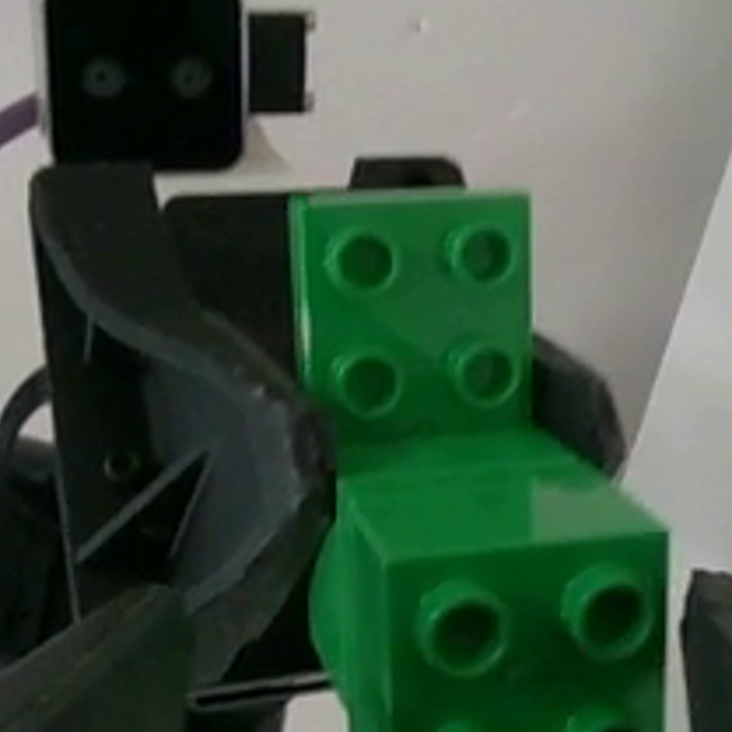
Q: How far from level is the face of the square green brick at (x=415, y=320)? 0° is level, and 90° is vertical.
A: 88°.
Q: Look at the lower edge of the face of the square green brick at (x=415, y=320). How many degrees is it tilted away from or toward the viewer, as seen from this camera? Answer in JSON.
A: {"direction": "away", "degrees": 1}
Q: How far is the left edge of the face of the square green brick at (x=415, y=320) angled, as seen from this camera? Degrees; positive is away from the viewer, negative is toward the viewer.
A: -6
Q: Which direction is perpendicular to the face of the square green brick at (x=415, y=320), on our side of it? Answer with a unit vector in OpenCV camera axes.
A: x=0.07, y=0.05, z=-1.00
